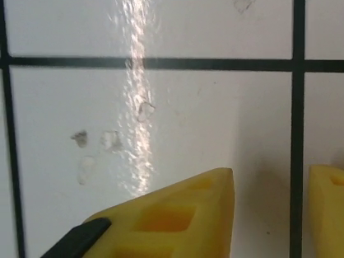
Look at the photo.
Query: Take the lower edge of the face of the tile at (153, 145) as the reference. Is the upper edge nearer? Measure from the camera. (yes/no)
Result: Yes.
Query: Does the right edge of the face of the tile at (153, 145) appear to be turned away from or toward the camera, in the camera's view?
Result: Toward.
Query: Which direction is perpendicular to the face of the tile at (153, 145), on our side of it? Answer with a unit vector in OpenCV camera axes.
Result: x=-0.37, y=0.30, z=-0.88
